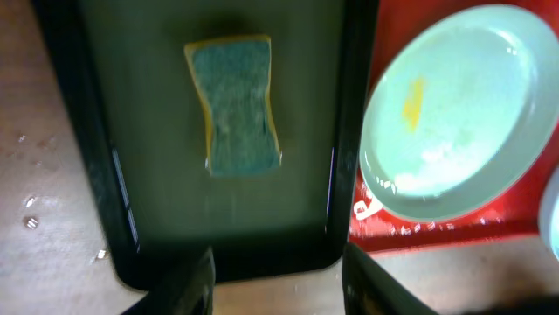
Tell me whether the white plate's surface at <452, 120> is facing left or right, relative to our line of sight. Right.
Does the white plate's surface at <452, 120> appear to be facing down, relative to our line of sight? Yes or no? Yes.
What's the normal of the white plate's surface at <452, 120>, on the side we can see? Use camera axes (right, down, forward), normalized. [0.17, 0.41, -0.90]
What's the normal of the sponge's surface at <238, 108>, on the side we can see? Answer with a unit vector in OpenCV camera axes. [0.19, 0.41, -0.89]
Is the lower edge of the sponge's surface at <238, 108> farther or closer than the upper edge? Farther.
